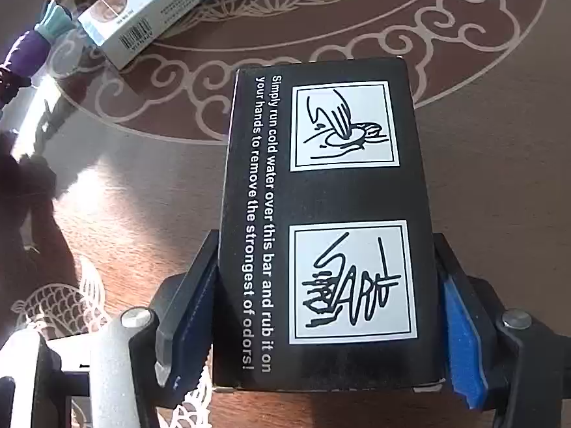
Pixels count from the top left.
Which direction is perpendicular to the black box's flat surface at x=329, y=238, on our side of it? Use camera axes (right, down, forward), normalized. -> (-0.16, -0.35, -0.92)
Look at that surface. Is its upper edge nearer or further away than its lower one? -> Further away.
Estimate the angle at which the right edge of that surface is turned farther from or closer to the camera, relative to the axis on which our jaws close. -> 5 degrees closer.
